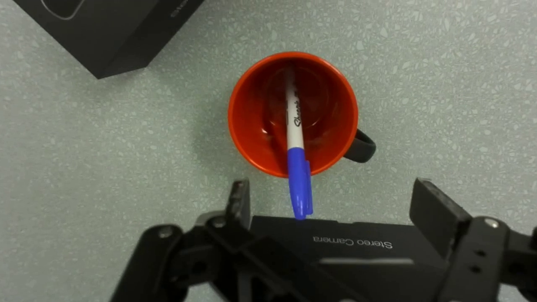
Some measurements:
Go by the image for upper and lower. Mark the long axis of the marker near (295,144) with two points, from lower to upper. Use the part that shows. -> (302,219) and (289,67)
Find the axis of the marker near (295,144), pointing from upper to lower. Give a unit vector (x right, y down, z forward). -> (0.04, 0.89, -0.45)
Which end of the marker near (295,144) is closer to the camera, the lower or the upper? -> The lower end.
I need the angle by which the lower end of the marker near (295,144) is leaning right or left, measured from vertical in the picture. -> Right by 5°.
